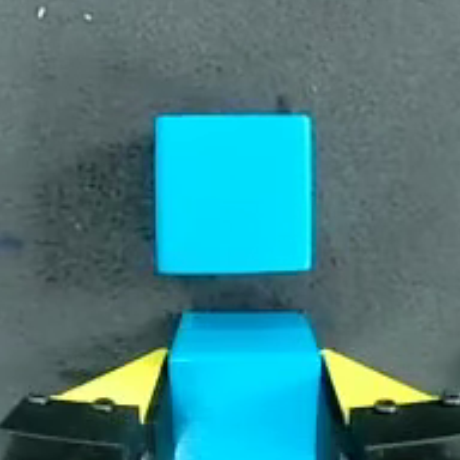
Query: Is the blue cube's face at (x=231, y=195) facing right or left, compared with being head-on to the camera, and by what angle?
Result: Right by 3°.
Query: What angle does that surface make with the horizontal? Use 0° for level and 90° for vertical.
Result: 1°.
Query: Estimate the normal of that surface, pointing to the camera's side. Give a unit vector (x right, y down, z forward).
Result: (0.05, 0.11, -0.99)
